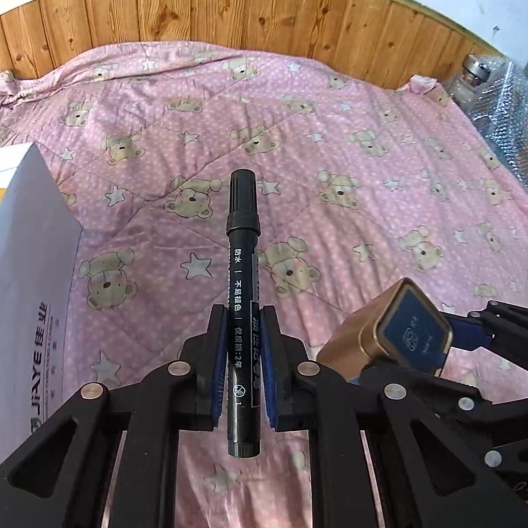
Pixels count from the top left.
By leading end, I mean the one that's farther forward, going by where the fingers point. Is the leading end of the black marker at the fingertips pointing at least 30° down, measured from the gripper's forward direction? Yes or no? no
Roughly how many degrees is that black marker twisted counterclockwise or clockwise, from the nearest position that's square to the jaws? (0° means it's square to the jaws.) 0°
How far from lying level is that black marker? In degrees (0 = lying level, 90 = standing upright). 9°
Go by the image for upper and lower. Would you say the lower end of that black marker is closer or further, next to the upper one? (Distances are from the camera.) closer
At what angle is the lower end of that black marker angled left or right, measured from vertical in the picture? 0°
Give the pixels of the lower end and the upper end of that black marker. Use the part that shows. x=244, y=457 and x=243, y=169
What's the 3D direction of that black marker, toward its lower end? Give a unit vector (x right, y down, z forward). x=0.03, y=0.95, z=-0.30
